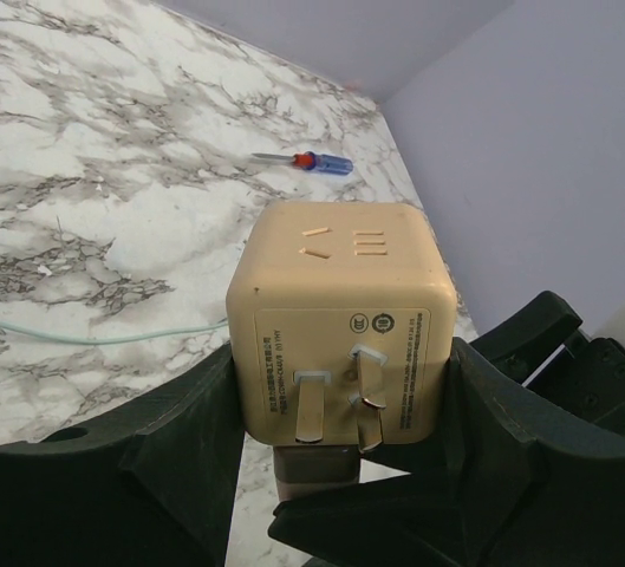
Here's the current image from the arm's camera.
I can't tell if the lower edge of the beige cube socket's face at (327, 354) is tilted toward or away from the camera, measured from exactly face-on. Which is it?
Away.
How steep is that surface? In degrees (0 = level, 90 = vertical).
70°.
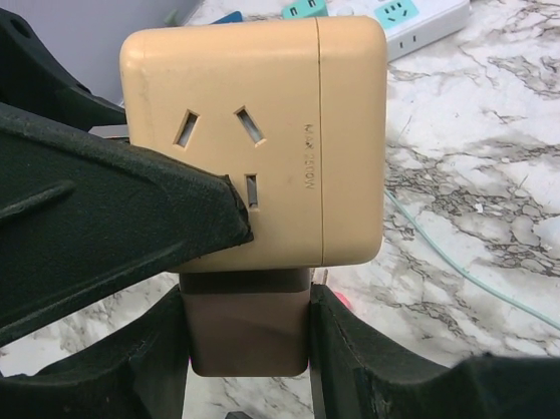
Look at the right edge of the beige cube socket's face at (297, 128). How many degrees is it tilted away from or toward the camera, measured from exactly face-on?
Away by 4°.
